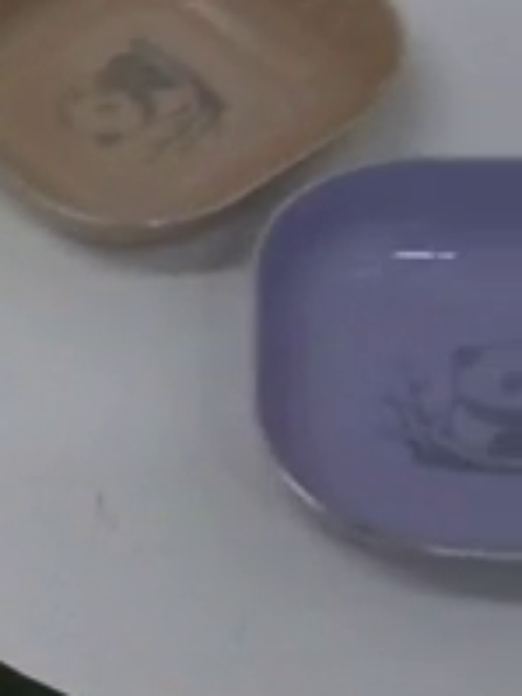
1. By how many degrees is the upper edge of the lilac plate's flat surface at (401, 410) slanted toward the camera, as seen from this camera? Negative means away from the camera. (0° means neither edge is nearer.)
-30
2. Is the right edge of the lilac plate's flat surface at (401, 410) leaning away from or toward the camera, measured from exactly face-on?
Away.
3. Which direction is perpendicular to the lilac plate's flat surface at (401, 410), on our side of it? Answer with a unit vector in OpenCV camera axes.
[0.16, -0.52, -0.84]
